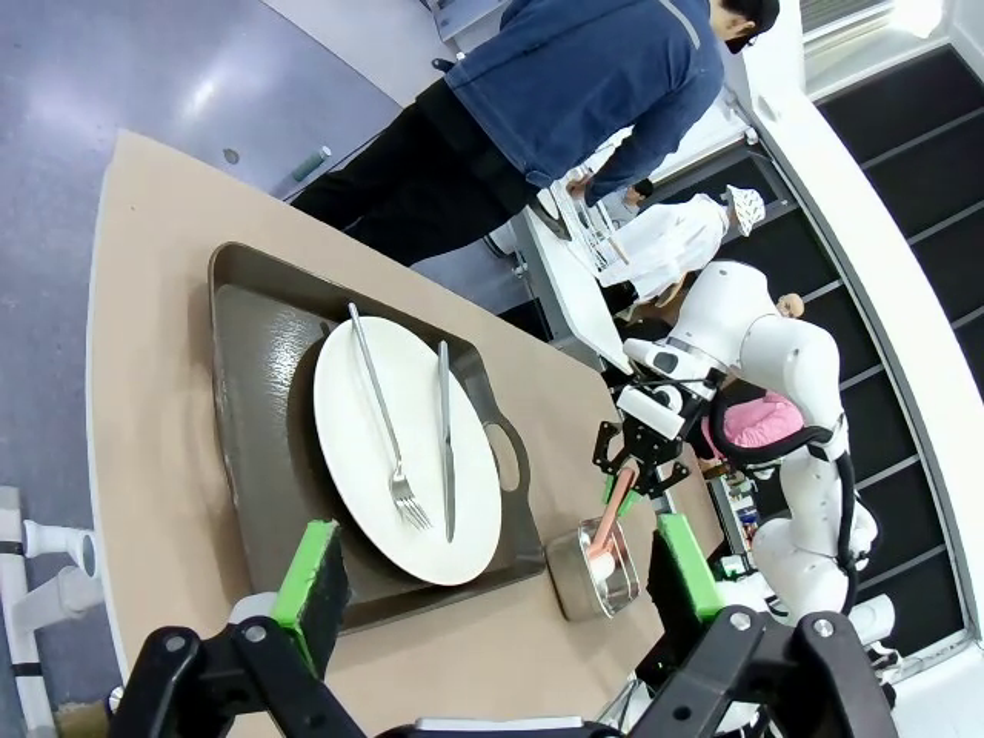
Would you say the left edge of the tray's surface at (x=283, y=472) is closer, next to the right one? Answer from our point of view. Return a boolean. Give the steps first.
Normal (right, down, forward): x=0.80, y=-0.40, z=-0.45
Result: True
